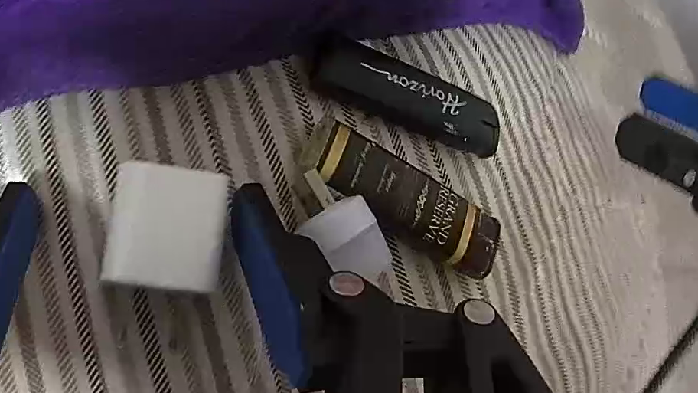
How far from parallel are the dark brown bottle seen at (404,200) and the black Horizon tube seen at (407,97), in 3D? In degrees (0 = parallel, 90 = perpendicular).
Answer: 14°
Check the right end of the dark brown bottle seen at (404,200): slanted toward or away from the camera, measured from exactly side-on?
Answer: away from the camera
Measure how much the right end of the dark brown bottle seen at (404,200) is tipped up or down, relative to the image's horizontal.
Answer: 35° down
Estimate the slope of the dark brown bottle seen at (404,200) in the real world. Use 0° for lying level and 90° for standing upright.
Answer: 1°
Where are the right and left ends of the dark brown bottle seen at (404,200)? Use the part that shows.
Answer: (495,264) and (310,135)
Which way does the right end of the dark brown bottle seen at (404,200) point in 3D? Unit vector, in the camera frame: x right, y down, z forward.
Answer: [0.79, 0.53, 0.30]
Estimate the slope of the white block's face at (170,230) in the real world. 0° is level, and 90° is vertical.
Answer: 6°
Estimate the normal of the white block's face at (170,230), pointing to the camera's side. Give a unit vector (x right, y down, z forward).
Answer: [0.46, -0.12, -0.88]
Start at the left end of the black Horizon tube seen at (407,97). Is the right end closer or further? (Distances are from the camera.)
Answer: further
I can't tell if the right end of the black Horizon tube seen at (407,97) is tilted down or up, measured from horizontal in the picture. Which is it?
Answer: down
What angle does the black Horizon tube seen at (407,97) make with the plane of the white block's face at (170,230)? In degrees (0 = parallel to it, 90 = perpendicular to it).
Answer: 1°
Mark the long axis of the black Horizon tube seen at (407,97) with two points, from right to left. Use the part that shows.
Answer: (501,139) and (311,56)
